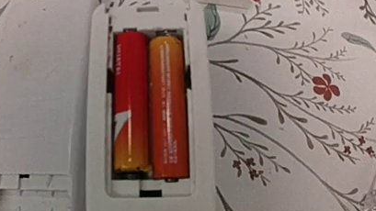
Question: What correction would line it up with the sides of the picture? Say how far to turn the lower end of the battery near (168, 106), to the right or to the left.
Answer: Turn it left by 2°.

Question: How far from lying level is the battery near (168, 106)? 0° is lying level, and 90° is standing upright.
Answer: 3°.

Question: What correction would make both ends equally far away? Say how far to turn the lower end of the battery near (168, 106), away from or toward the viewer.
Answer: Turn it away from the viewer by 19°.

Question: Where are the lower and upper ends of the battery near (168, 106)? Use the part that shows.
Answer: (170, 181) and (166, 31)

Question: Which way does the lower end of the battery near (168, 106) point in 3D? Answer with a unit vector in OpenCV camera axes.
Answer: [0.04, 0.95, -0.31]

